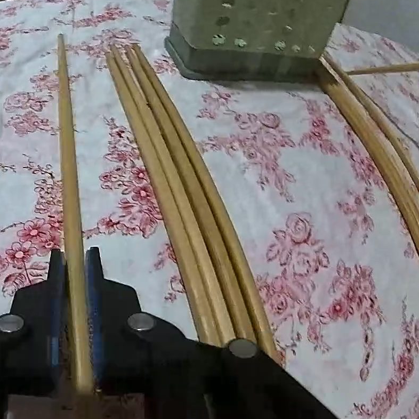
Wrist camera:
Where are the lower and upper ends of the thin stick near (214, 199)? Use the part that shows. (272, 361) and (134, 45)
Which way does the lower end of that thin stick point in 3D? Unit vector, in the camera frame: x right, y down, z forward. [0.36, 0.83, -0.43]
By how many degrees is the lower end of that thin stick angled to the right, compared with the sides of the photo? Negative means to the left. 24
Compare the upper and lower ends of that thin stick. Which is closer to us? lower
